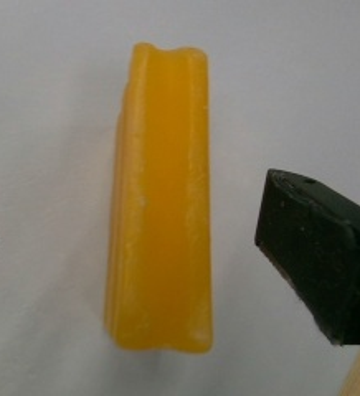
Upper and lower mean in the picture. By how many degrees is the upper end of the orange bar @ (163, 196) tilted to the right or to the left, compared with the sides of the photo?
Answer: 1° left
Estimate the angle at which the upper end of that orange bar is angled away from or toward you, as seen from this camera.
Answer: 17° away
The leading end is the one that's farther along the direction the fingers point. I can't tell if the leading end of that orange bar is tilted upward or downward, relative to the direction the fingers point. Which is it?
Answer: up
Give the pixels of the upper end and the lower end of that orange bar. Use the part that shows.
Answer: (161, 42) and (165, 351)
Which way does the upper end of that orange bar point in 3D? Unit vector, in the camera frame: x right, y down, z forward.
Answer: (-0.02, -0.97, 0.24)
